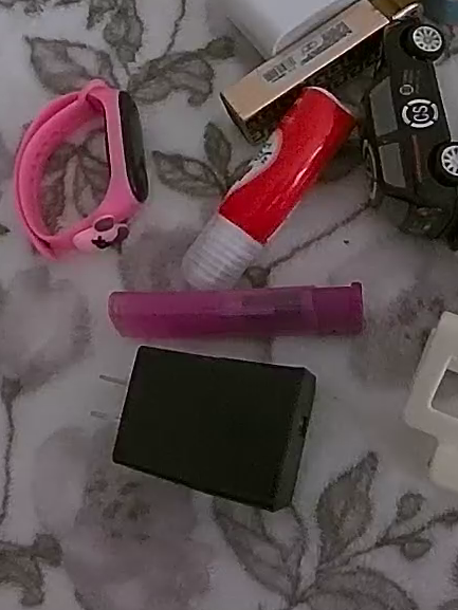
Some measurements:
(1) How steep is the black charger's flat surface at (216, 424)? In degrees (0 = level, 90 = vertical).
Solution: 5 degrees.
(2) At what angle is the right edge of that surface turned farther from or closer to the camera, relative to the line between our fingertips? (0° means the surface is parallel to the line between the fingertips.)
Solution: 17 degrees closer.
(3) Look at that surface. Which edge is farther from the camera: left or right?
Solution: Left.
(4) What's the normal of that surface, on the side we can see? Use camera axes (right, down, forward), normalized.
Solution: x=-0.30, y=-0.19, z=-0.93
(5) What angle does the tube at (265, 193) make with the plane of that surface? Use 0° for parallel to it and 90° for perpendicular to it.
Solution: 6 degrees.
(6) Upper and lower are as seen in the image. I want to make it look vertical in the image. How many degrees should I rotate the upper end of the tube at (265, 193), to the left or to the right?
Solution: Turn it 36 degrees left.
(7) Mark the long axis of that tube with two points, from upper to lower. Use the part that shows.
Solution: (335, 96) and (194, 289)
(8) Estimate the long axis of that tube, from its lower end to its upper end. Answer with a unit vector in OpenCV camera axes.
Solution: x=0.59, y=-0.80, z=-0.13
